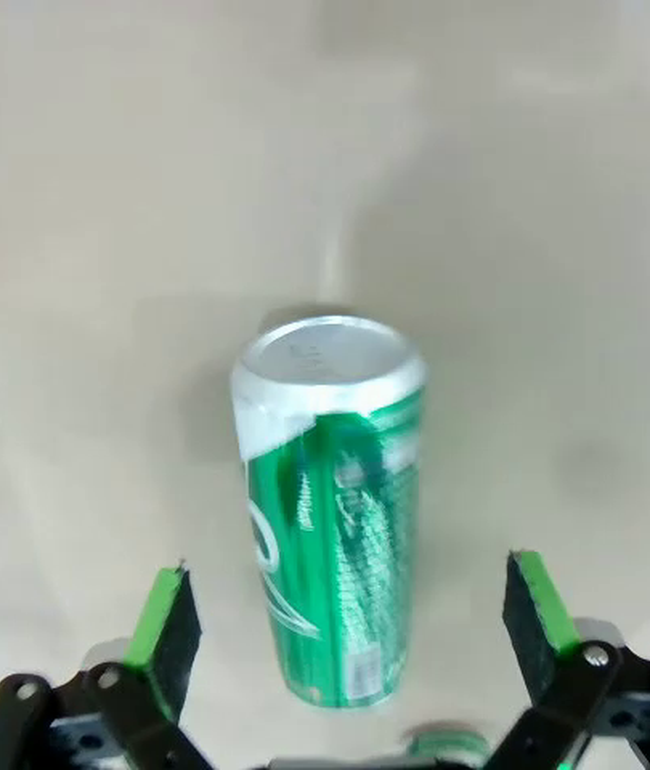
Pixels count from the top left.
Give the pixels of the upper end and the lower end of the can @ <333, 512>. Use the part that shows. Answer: <322, 316> and <347, 707>
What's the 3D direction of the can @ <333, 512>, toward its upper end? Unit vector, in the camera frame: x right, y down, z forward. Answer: x=-0.05, y=-0.93, z=-0.36
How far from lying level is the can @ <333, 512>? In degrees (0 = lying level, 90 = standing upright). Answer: 5°
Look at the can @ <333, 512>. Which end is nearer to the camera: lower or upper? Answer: upper
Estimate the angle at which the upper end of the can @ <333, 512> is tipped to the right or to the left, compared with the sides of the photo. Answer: 4° left
